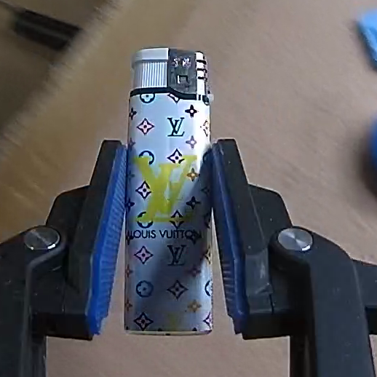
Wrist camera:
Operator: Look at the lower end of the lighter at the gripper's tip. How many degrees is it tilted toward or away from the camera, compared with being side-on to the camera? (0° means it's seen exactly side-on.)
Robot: 0°
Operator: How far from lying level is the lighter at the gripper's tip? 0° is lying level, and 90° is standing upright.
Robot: 18°
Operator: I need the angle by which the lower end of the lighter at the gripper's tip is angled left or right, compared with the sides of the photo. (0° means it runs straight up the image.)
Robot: left by 1°
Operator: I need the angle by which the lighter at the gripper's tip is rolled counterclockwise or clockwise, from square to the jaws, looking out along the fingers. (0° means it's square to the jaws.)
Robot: clockwise by 2°
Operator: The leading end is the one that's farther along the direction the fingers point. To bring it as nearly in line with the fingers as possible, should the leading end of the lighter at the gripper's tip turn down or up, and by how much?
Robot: turn it down by 55°
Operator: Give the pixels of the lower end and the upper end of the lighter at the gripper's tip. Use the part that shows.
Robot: [167, 333] and [174, 48]
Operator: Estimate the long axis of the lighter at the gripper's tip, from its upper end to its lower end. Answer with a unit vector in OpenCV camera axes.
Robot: [-0.02, 1.00, -0.01]
